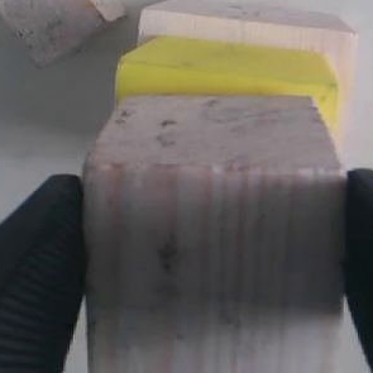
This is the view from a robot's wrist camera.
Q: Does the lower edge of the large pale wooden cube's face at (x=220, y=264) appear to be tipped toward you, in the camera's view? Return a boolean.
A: False
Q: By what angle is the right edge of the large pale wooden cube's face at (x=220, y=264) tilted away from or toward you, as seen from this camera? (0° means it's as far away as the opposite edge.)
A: 0°.
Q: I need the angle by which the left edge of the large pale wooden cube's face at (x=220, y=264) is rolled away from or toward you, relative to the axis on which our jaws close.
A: 2° away.
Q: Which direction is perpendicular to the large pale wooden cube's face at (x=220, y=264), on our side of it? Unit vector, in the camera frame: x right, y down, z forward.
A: x=-0.04, y=0.36, z=-0.93
